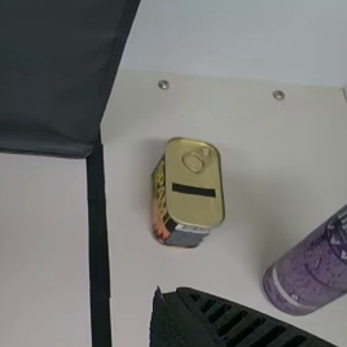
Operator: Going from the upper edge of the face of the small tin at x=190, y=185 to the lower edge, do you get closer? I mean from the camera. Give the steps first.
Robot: Normal (right, down, forward): [0.28, -0.58, -0.76]
Result: Yes
